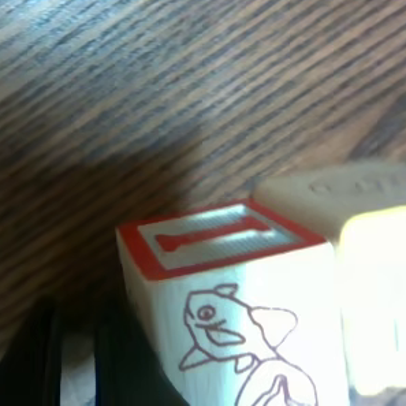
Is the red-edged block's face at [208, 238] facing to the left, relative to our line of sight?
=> Yes.
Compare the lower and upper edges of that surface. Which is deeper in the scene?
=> The upper edge.
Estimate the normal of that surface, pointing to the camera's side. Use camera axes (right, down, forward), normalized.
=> x=-0.12, y=-0.94, z=-0.33
